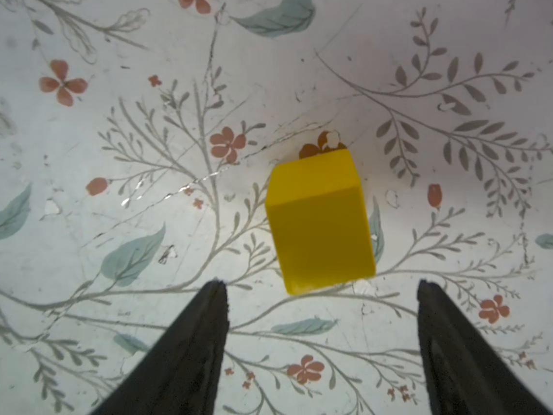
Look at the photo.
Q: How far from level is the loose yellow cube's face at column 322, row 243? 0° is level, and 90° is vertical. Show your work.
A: Normal (right, down, forward): [-0.08, 0.45, -0.89]
Up: [-0.05, 0.48, -0.88]
Result: 2 deg
